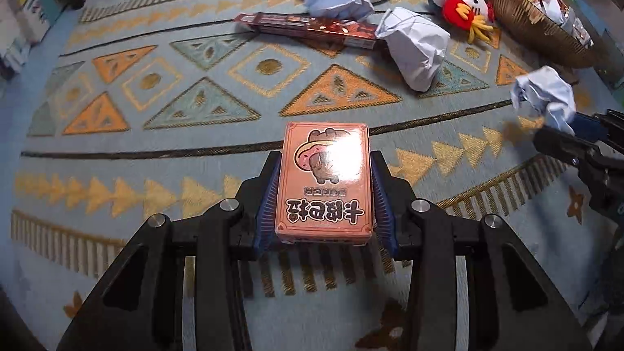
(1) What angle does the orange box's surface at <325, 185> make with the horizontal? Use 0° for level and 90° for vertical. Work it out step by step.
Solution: Normal (right, down, forward): [-0.03, -0.37, -0.93]
Up: [0.05, -0.31, -0.95]
Result: 5°.
